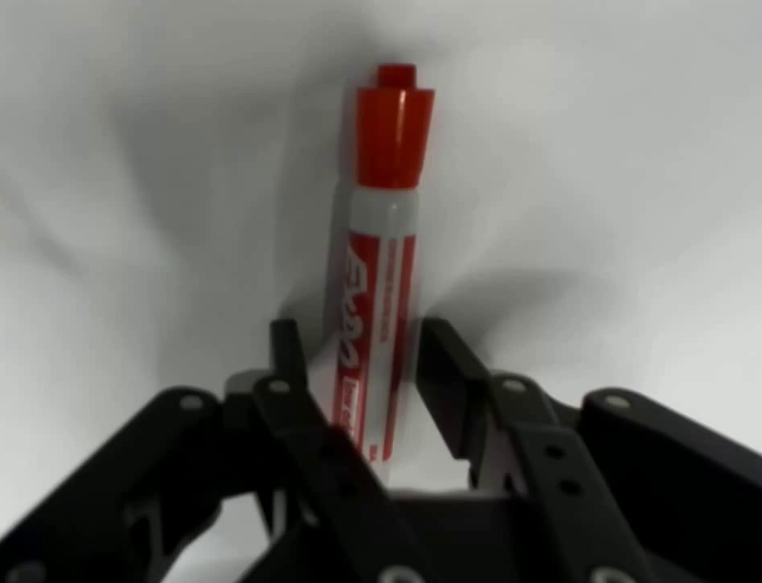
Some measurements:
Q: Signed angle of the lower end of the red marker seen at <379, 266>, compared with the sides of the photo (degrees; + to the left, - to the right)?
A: 5
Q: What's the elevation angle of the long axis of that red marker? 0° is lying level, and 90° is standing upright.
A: 2 deg
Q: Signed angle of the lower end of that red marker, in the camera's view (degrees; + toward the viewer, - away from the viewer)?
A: -21
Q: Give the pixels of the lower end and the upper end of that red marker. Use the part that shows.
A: <361, 460> and <398, 64>
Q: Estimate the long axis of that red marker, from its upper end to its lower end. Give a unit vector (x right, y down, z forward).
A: x=-0.09, y=0.93, z=0.36
